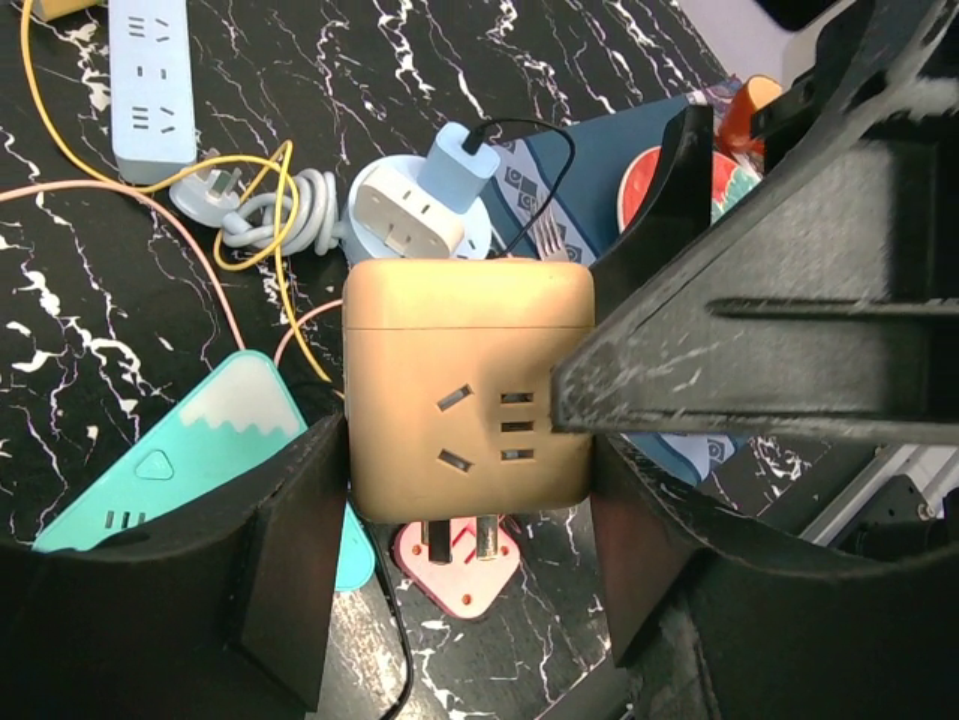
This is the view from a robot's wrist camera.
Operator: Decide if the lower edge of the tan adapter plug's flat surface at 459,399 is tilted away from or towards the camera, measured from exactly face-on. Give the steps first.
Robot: Normal (right, down, forward): x=0.18, y=0.11, z=-0.98
Result: Away from the camera.
